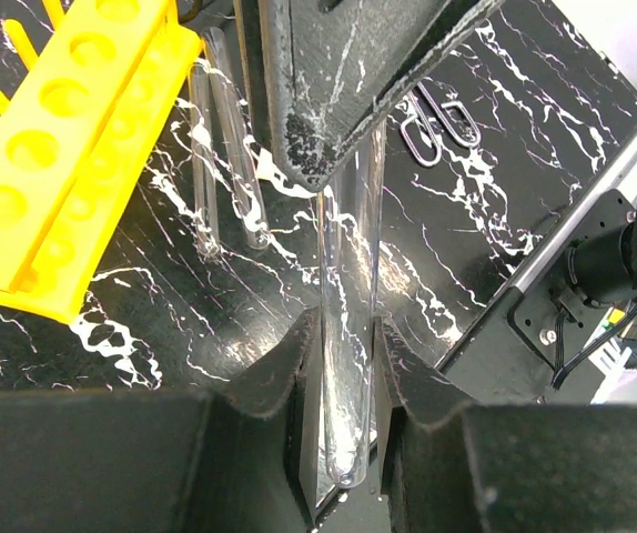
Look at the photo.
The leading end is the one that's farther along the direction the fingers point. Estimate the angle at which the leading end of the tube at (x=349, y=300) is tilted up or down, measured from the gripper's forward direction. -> 66° up.
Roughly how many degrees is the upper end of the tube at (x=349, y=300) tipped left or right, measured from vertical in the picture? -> 1° right.
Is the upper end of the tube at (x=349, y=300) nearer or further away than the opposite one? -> Nearer.
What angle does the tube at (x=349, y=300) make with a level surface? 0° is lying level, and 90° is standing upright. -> 38°.
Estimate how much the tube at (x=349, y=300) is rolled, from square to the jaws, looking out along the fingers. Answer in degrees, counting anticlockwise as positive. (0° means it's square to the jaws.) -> 0
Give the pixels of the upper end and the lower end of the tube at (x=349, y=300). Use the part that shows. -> (x=351, y=122) and (x=346, y=487)
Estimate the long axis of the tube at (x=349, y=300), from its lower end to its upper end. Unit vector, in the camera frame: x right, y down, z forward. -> (-0.02, -0.91, -0.42)
